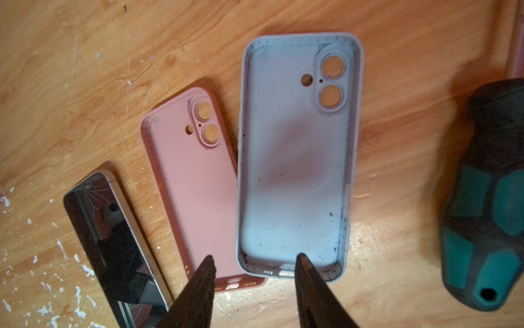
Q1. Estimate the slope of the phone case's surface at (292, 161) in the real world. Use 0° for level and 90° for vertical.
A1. 5 degrees

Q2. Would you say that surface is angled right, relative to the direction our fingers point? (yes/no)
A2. no

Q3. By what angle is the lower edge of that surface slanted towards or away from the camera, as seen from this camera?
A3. 5 degrees away

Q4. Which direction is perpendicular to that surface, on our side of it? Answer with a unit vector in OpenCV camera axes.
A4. x=-0.14, y=0.10, z=-0.99

